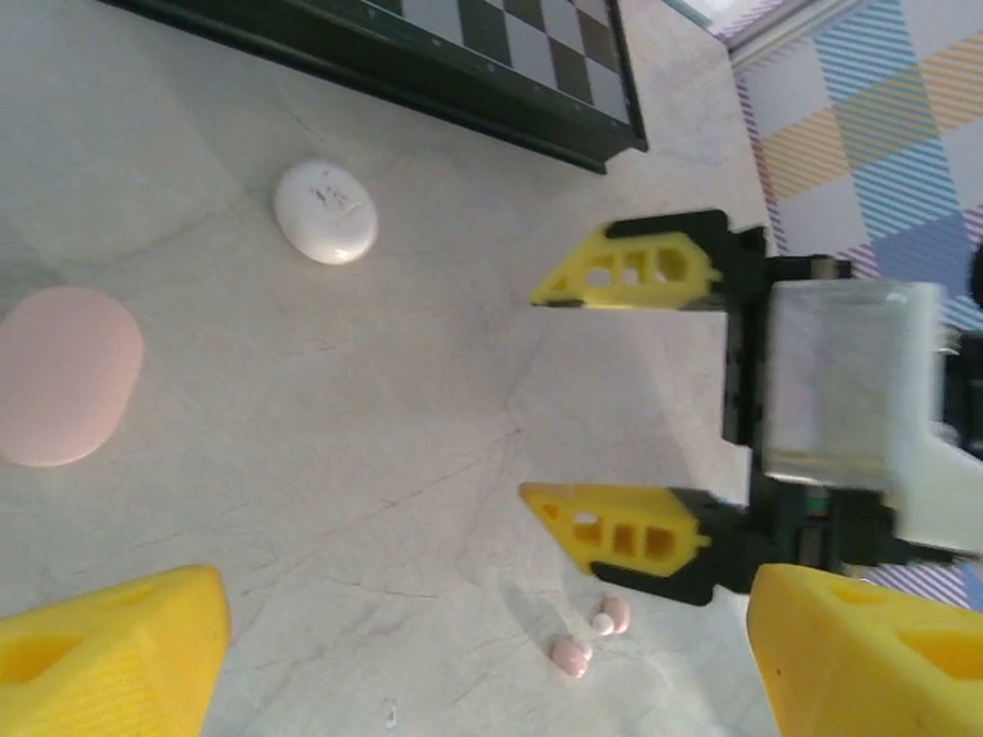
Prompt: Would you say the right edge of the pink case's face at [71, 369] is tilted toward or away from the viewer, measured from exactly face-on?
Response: Away

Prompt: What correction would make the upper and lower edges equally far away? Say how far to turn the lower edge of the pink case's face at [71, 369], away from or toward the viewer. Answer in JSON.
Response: {"turn": "away", "degrees": 11}

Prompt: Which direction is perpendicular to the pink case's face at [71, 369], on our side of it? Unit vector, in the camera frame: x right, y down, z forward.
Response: x=0.68, y=-0.19, z=-0.71

